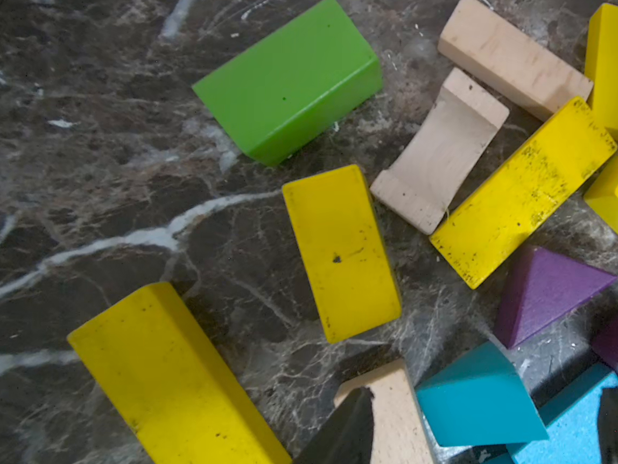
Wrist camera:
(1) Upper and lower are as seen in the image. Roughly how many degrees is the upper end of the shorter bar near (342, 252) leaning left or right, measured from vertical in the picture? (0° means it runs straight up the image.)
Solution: Left by 16 degrees
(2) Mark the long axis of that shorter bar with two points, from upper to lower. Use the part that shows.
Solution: (319, 173) and (365, 332)
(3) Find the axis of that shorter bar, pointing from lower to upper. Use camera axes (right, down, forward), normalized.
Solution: x=-0.28, y=-0.95, z=0.09
